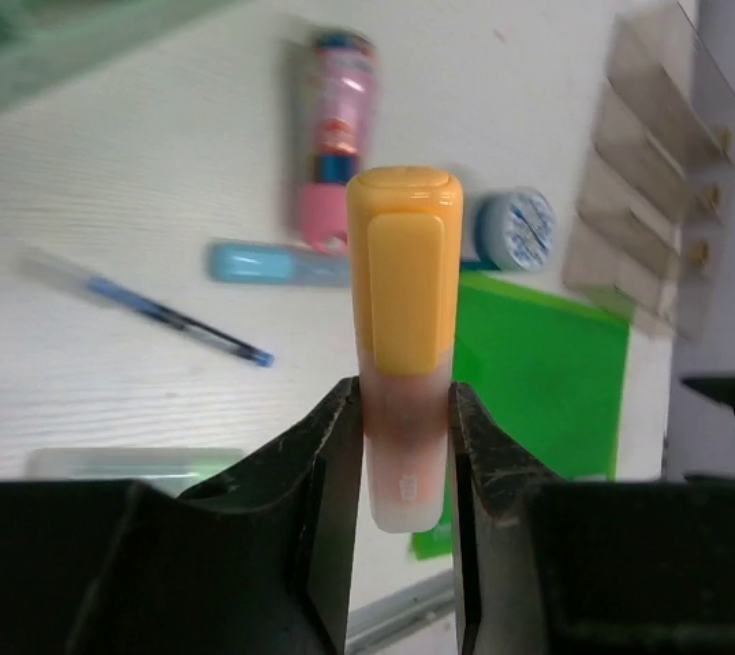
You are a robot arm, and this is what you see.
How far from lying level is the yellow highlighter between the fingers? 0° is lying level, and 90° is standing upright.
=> 22 degrees.
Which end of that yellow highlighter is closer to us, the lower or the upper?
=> The upper end.
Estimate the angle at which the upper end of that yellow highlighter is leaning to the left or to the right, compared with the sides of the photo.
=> 1 degree to the left.
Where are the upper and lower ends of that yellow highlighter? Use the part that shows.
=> column 401, row 167 and column 409, row 531
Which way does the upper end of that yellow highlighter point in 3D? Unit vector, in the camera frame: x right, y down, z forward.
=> [-0.06, -0.80, -0.60]
